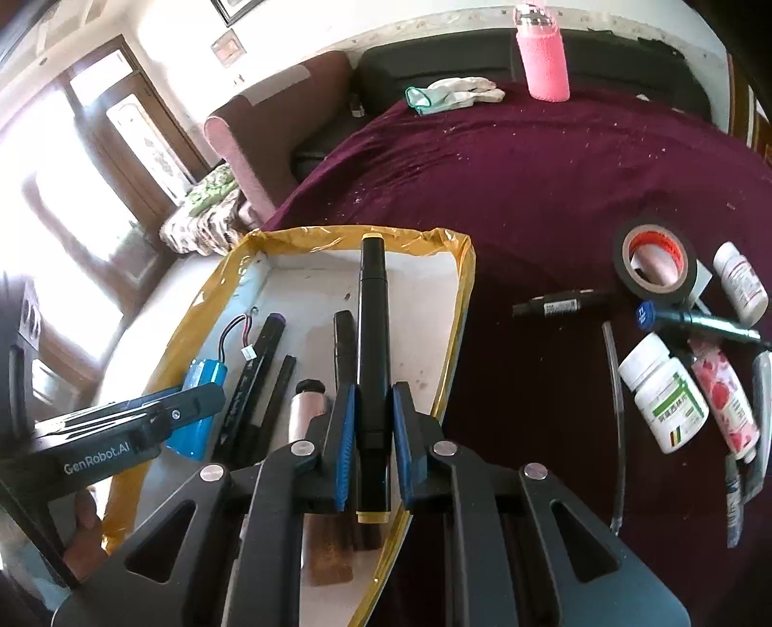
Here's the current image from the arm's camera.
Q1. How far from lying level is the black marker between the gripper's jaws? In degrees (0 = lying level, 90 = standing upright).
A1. 1 degree

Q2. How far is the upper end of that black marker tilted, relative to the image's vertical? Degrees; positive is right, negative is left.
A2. 0

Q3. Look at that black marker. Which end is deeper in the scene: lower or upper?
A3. upper

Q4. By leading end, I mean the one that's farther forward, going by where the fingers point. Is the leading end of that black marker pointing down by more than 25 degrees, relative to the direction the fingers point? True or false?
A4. false

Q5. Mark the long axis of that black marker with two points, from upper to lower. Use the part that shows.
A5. [373, 236] and [374, 529]

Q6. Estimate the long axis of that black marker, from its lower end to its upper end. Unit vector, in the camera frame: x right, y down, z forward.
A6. (-0.03, -0.82, 0.58)

